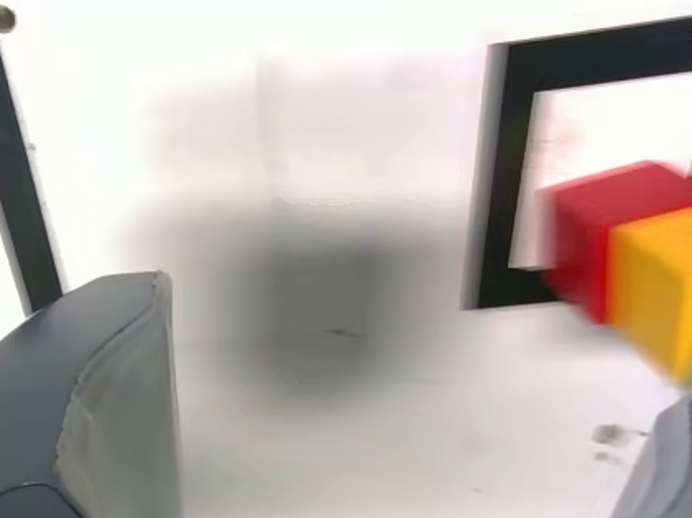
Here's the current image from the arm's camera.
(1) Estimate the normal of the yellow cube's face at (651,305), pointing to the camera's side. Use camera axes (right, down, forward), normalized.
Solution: (-0.96, 0.23, -0.17)
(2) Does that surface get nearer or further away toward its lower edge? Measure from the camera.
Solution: further away
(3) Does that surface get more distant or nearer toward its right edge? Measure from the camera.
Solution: nearer
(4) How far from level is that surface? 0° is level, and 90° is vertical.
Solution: 86°
